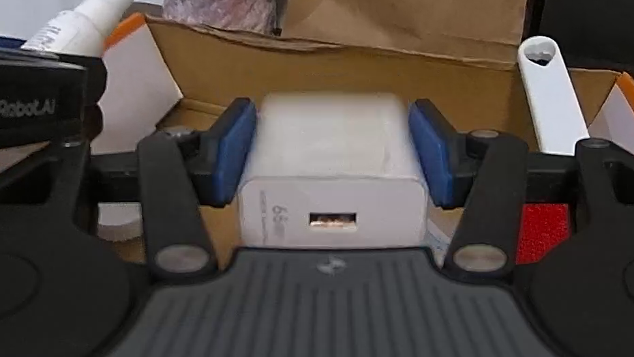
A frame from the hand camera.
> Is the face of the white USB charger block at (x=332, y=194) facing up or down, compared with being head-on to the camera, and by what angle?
30 deg down.
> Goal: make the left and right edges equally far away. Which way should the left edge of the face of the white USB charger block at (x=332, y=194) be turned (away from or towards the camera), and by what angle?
Turn it 1 deg towards the camera.
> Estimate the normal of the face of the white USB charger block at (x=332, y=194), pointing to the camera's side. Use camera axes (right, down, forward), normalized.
(-0.04, 0.47, -0.88)
